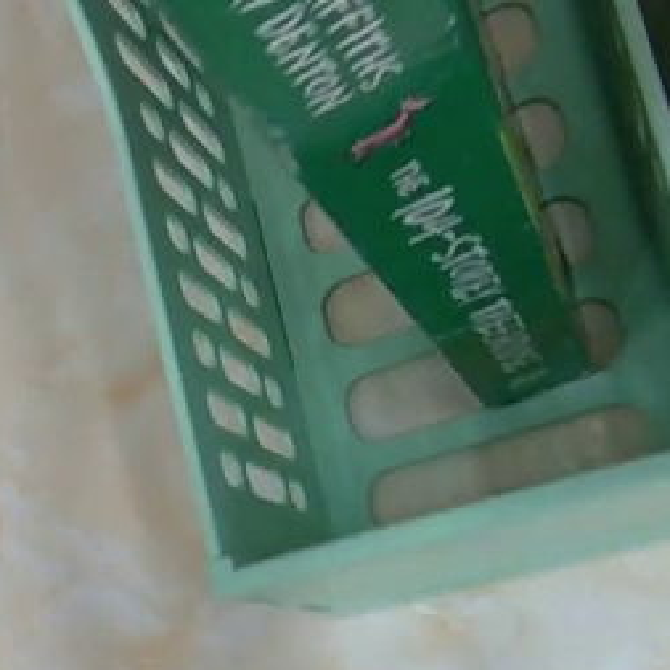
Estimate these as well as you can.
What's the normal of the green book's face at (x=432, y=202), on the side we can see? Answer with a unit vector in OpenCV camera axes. x=0.34, y=0.88, z=-0.34
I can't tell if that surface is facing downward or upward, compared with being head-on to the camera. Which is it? Down.
